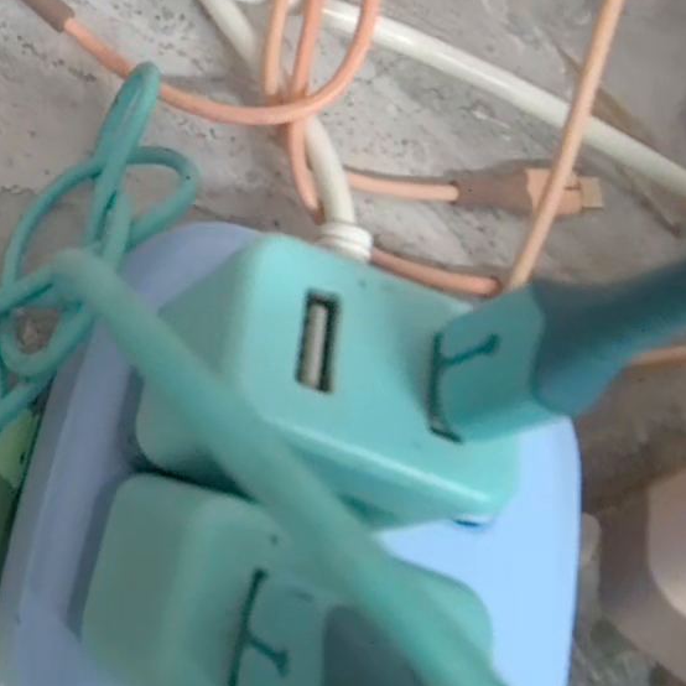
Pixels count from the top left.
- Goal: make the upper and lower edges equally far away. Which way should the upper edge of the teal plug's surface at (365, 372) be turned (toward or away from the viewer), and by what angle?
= Turn it toward the viewer by 14°.
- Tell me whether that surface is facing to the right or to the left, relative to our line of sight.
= Right.
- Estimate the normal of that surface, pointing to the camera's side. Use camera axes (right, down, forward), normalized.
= [0.47, -0.24, -0.85]
